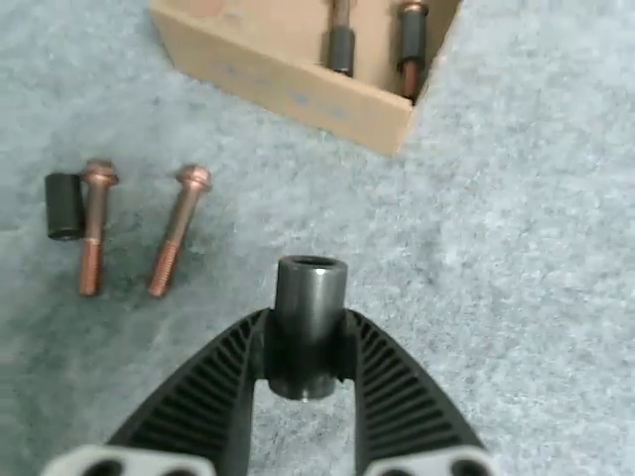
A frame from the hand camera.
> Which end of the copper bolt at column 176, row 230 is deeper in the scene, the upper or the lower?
Upper.
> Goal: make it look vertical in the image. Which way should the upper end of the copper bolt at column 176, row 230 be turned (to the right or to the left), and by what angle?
Turn it left by 20 degrees.
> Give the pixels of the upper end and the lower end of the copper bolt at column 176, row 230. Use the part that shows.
column 200, row 165 and column 152, row 296
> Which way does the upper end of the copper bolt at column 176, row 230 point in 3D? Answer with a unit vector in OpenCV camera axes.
x=0.25, y=-0.93, z=0.26
